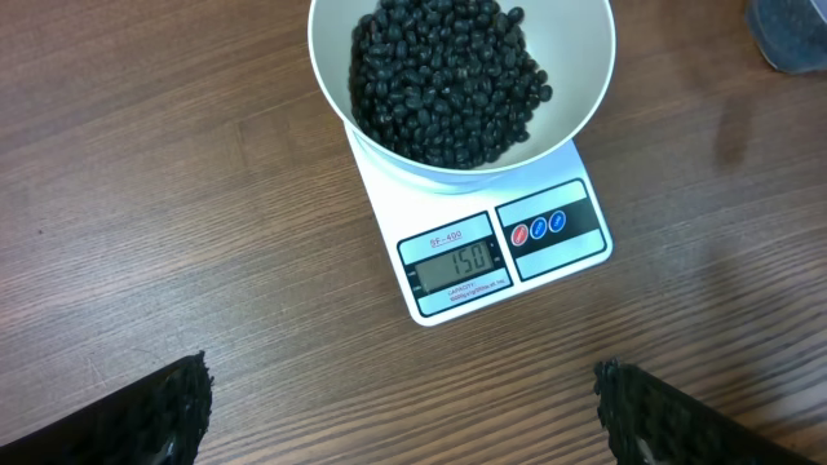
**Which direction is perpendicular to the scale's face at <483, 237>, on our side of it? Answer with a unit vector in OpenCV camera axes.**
[0.05, -0.07, -1.00]

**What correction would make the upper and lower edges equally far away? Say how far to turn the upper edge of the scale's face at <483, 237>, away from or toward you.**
Turn it toward me by 4 degrees.

